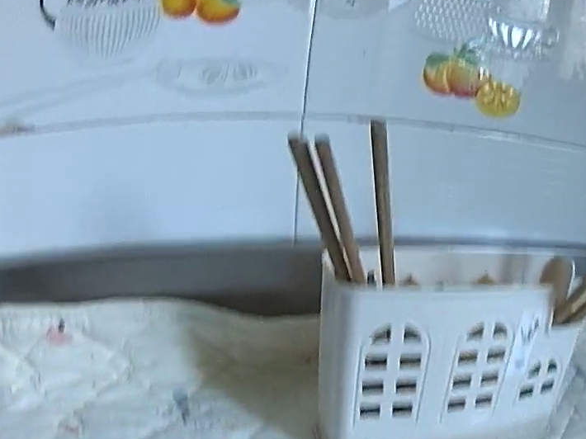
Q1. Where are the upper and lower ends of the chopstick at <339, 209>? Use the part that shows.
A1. <319, 135> and <360, 284>

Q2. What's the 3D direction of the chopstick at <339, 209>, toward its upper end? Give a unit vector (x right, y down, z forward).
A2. x=-0.28, y=-0.79, z=-0.55

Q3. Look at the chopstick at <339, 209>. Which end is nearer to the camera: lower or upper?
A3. upper

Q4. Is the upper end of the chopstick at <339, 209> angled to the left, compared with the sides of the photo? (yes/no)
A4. yes

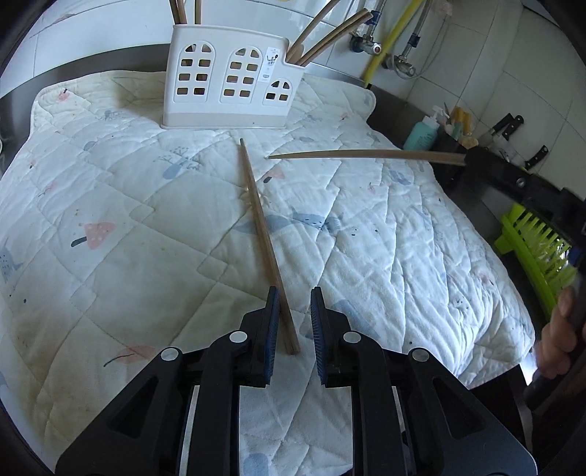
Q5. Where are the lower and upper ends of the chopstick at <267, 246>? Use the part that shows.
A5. <298, 353> and <241, 138>

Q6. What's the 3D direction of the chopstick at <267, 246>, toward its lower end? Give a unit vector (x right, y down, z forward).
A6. x=0.28, y=0.77, z=-0.57

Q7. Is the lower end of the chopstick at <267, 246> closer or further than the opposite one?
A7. closer

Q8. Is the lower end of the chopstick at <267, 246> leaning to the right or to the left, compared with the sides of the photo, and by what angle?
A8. 15 degrees right

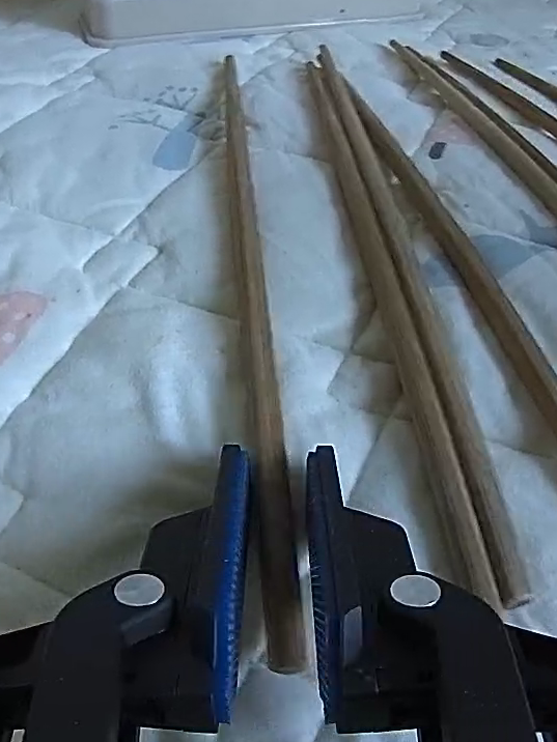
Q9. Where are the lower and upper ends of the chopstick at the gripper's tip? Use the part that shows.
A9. <293, 672> and <230, 56>

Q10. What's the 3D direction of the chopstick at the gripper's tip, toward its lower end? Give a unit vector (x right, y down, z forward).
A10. x=0.10, y=0.77, z=-0.63

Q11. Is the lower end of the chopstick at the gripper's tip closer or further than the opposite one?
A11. closer

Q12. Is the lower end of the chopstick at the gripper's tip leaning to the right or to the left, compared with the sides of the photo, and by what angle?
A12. 6 degrees right

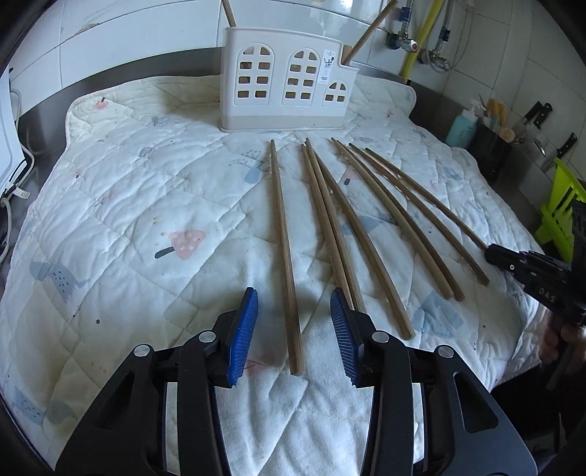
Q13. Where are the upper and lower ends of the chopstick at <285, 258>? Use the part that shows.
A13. <273, 140> and <299, 375>

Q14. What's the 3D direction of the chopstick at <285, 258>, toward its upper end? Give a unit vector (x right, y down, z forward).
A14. x=-0.11, y=-0.78, z=0.62

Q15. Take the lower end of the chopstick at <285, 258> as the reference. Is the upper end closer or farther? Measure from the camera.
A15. farther

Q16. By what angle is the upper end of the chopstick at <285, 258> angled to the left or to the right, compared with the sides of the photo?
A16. 6 degrees left

